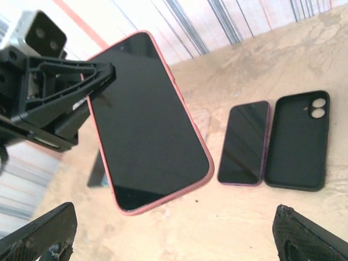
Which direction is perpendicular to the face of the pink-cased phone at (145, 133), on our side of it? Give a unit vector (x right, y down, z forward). x=-0.28, y=-0.36, z=-0.89
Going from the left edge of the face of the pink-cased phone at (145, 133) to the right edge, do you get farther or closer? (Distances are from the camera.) Closer.
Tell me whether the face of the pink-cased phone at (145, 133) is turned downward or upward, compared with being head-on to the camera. Up.
